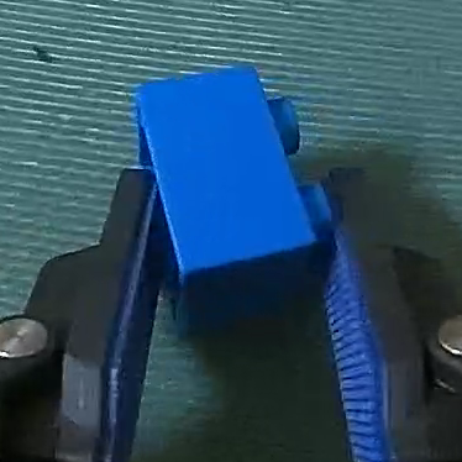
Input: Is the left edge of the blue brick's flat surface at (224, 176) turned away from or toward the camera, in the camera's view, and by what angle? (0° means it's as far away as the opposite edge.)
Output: 2° away from the camera
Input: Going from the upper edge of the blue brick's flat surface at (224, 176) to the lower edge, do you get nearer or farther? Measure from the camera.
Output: nearer
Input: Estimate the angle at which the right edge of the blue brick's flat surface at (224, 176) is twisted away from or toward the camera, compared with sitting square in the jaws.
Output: 2° toward the camera
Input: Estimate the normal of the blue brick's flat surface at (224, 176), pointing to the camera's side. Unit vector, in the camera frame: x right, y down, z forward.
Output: [-0.03, -0.43, -0.90]
